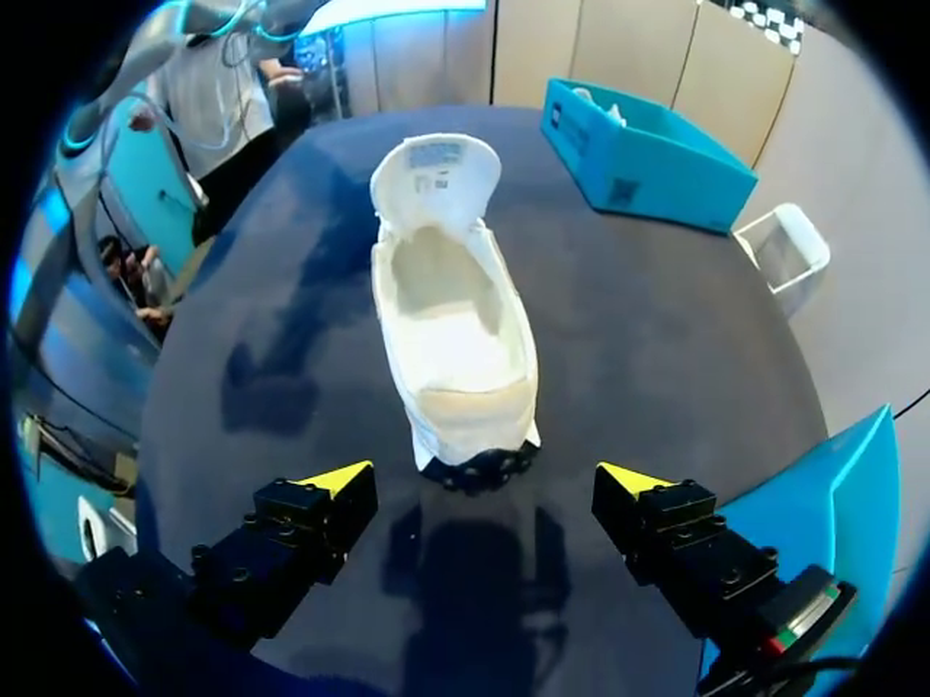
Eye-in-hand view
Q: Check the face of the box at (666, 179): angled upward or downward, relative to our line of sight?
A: down
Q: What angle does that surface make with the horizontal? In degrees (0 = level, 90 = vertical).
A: 90°
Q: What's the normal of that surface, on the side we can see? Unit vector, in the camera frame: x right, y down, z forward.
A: (0.04, 0.86, -0.51)
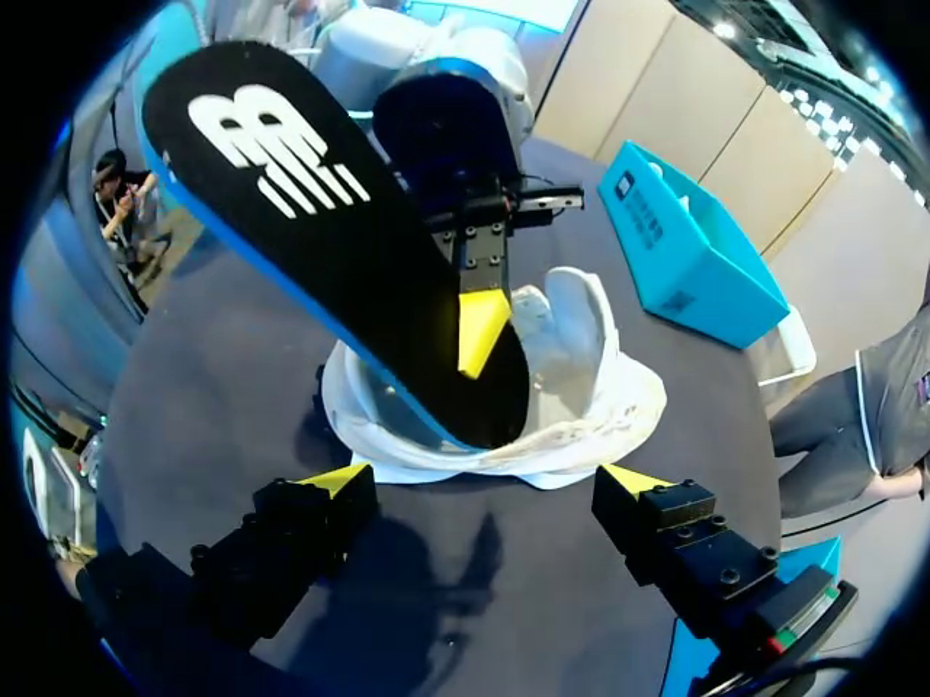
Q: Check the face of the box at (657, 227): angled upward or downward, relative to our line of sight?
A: up
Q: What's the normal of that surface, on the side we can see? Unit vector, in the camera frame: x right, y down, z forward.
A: (-0.97, -0.19, -0.15)
